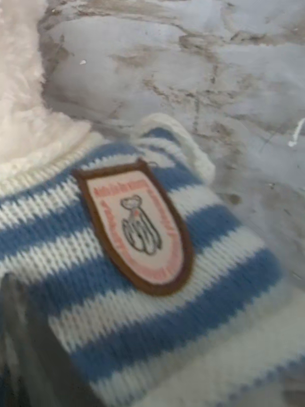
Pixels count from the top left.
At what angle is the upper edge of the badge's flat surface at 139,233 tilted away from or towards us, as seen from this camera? Away by 14 degrees.
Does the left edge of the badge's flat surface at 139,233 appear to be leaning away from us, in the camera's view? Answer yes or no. No.
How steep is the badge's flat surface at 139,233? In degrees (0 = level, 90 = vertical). 17 degrees.
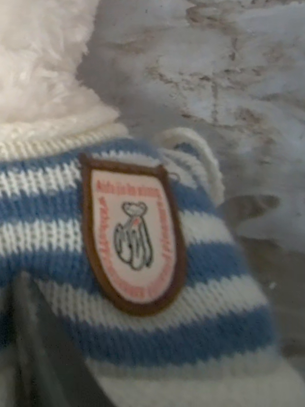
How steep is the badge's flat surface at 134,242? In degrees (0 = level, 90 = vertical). 18 degrees.
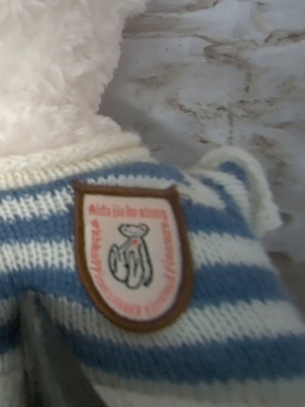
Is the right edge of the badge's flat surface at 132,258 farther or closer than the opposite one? Farther.
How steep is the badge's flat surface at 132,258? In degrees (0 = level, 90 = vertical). 13 degrees.
